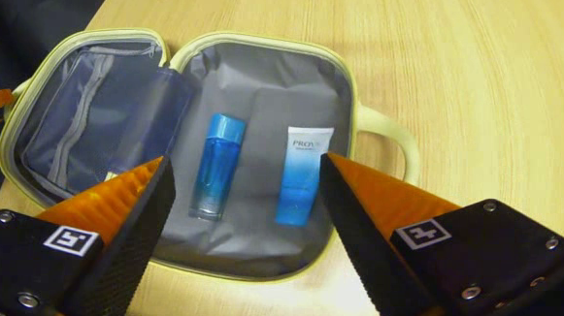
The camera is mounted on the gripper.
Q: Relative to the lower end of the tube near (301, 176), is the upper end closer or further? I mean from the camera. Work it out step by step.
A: Ends: upper (308, 126); lower (291, 226)
Axis, lower to upper (right, down, forward): [0.14, -0.95, 0.28]
Result: Further
